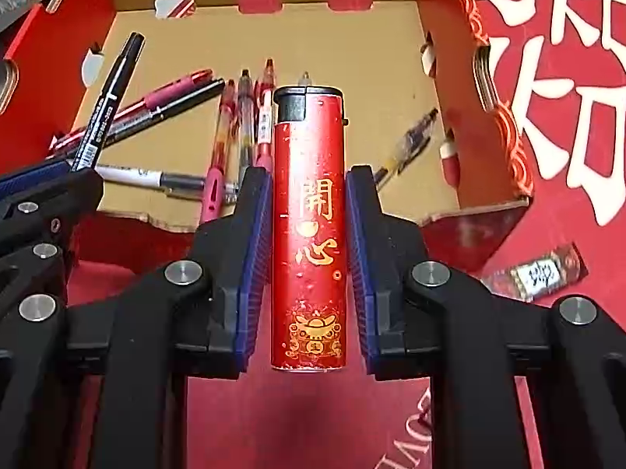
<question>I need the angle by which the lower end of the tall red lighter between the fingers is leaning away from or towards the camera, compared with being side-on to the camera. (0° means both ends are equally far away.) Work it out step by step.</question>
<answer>Ends: lower x=307, y=370; upper x=310, y=85
Axis, upper to lower (right, down, forward): [-0.01, 0.99, -0.12]
Result: towards by 8 degrees</answer>
